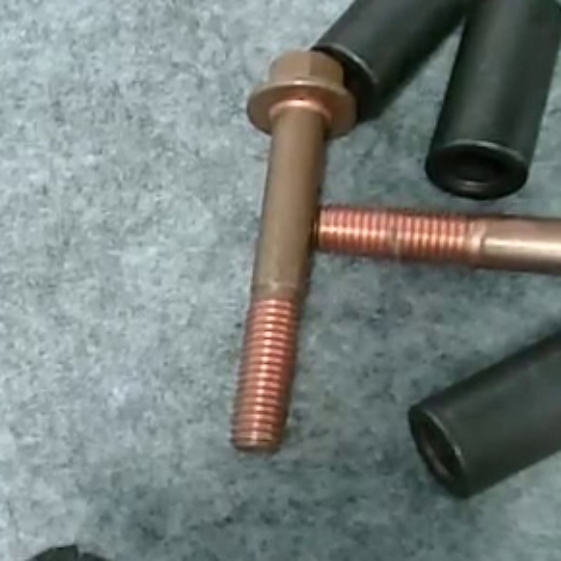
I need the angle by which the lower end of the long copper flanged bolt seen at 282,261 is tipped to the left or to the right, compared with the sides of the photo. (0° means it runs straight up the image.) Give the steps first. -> Ends: lower 255,451; upper 312,51
Result: left by 8°
